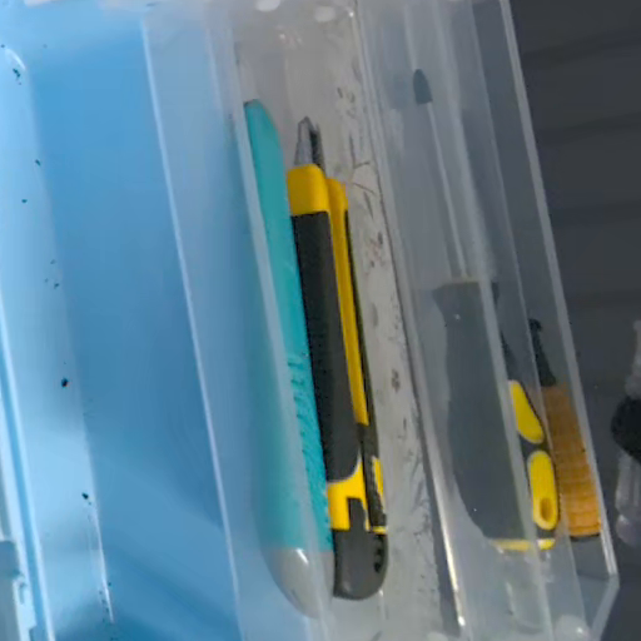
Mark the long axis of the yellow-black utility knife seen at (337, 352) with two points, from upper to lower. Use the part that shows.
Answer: (308, 124) and (369, 601)
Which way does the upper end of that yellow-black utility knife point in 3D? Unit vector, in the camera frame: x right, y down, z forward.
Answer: (-0.08, -0.98, 0.20)
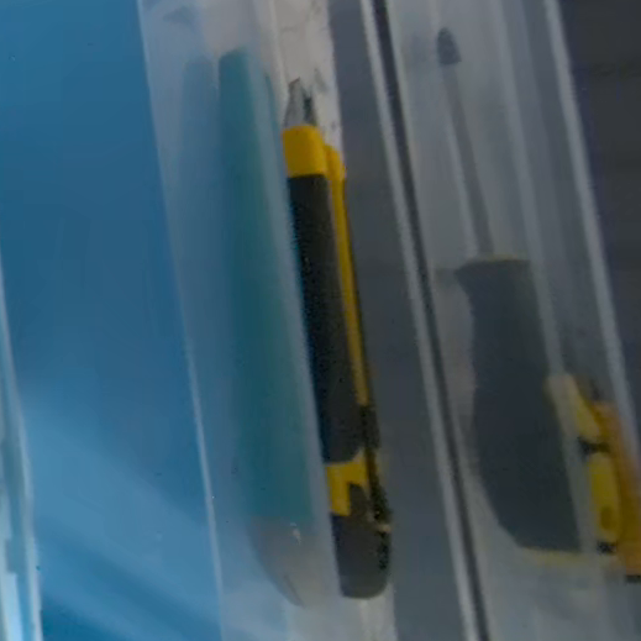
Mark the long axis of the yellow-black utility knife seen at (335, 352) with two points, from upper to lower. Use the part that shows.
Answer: (307, 123) and (365, 598)
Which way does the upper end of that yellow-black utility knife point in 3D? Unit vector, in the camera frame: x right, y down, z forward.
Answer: (-0.05, -0.96, 0.27)
